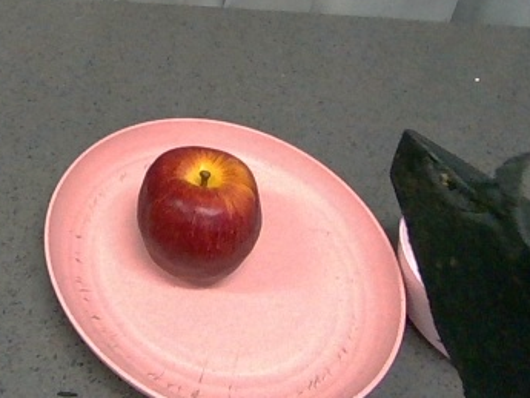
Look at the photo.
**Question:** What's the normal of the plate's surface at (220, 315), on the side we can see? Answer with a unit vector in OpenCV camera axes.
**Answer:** [0.25, -0.64, -0.72]

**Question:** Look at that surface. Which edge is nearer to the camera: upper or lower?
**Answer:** lower

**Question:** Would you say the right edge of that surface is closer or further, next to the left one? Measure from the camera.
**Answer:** further

